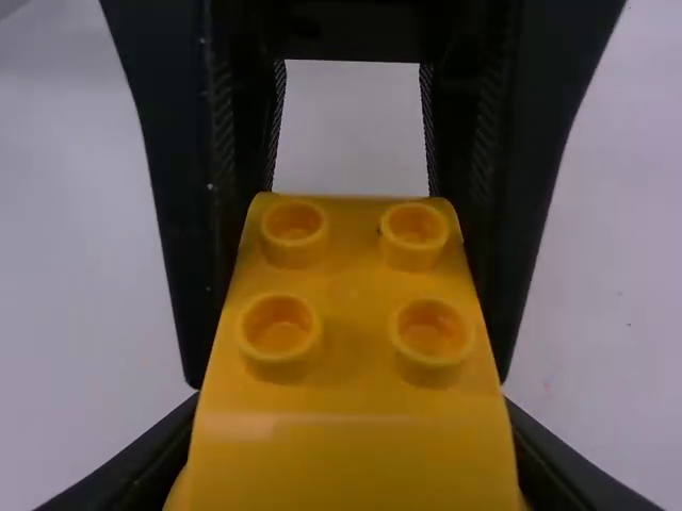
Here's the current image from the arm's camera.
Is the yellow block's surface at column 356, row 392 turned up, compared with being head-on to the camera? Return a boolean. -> True
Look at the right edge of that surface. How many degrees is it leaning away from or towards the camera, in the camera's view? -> Away from the camera by 4°
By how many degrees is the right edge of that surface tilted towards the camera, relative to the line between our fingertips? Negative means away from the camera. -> -3
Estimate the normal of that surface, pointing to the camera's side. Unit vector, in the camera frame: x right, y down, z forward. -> [0.04, -0.65, -0.76]
